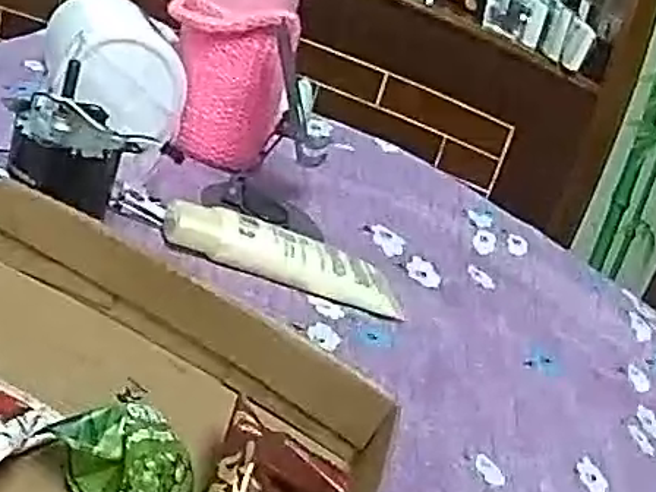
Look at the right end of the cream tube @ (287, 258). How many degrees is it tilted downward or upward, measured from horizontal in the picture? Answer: downward by 21 degrees
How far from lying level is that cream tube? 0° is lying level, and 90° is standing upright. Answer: 3 degrees
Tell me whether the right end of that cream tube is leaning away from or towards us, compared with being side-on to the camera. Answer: away from us
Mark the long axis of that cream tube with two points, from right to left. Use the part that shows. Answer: (405, 305) and (166, 215)
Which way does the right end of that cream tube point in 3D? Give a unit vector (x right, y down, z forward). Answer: x=0.88, y=0.31, z=0.37
